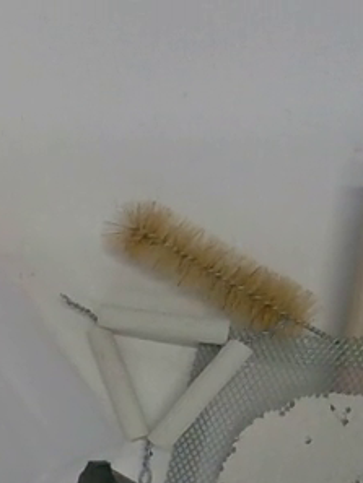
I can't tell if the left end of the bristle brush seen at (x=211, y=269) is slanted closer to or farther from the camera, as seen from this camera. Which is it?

farther

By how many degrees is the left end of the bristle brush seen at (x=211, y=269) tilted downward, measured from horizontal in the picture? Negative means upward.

-31

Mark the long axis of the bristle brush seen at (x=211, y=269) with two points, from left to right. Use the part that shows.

(x=122, y=215) and (x=306, y=326)

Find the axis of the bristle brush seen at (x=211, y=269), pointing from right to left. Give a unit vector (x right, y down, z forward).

x=-0.82, y=-0.53, z=0.21

